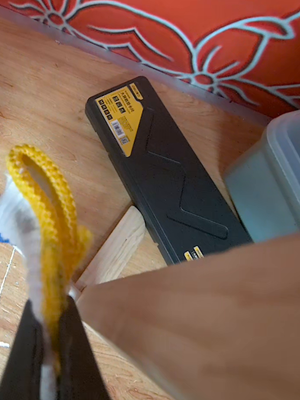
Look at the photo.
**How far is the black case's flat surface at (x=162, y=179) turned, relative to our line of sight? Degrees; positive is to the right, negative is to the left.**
23

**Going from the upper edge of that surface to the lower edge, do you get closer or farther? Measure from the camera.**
closer

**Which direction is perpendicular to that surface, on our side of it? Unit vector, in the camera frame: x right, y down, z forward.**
[0.34, -0.23, -0.91]

